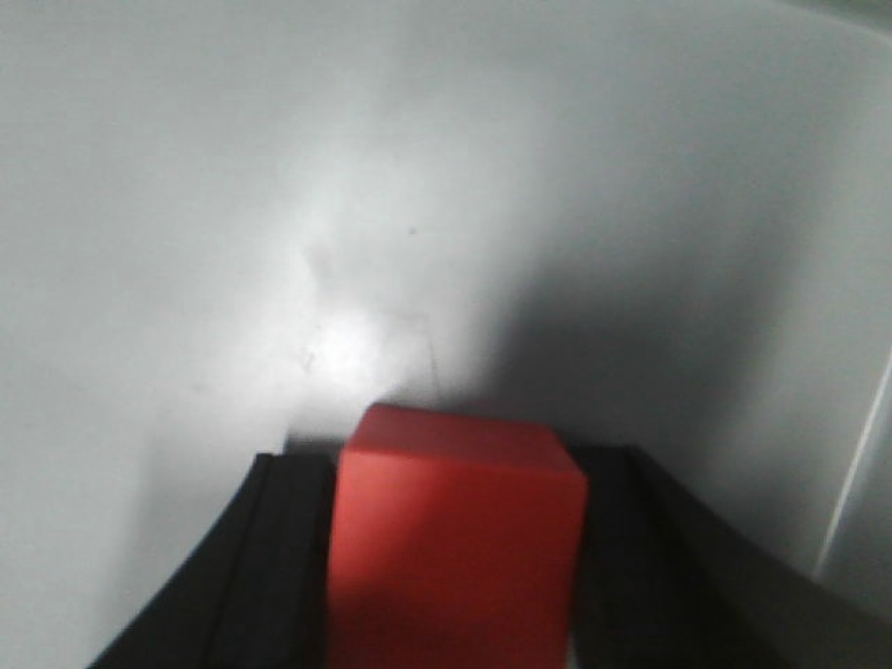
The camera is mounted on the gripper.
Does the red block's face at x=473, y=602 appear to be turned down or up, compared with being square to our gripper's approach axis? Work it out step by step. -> Normal (right, down, forward): (0.04, 0.07, -1.00)
Fingers: (-0.01, -0.39, 0.92)
Result: Up
